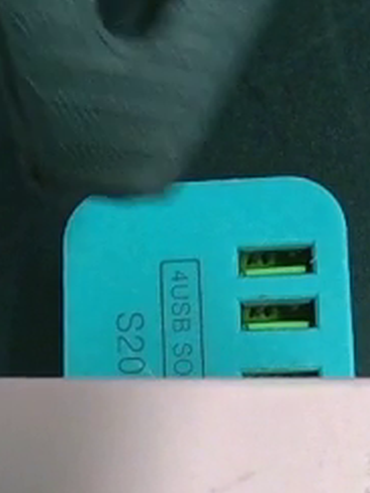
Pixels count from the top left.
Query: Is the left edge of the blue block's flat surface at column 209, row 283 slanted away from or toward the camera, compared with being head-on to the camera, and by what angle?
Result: 3° away
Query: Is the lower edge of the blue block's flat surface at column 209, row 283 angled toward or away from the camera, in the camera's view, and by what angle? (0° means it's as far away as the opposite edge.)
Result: 19° toward
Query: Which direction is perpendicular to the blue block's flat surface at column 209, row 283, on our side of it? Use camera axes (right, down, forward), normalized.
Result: x=-0.07, y=-0.37, z=-0.93
